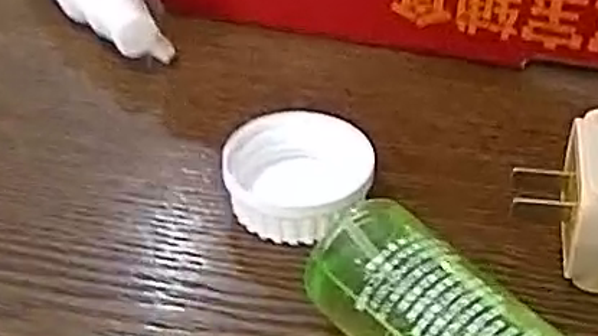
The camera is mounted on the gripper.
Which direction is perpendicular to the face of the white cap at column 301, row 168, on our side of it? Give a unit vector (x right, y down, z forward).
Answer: [-0.07, -0.73, -0.68]
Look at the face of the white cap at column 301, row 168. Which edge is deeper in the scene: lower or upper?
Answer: The upper edge
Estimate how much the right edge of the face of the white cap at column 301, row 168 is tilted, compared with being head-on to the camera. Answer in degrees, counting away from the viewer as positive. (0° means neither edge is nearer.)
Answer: -6
